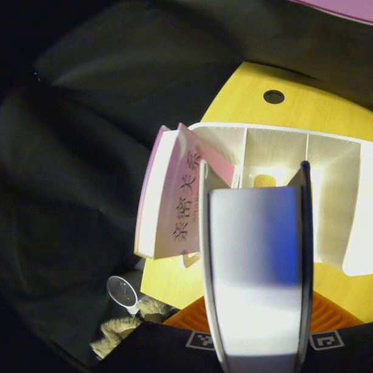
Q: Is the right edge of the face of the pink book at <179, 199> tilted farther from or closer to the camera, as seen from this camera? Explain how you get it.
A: Normal (right, down, forward): [0.80, 0.07, -0.59]
Result: farther from the camera
